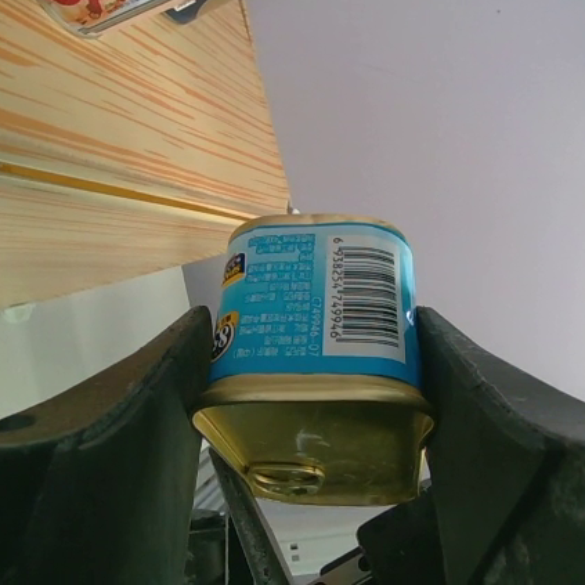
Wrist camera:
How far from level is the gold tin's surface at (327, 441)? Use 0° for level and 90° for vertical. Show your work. Normal (right, down, forward): (-0.08, 0.79, -0.61)
Up: (0.90, -0.28, -0.33)
Result: 85°
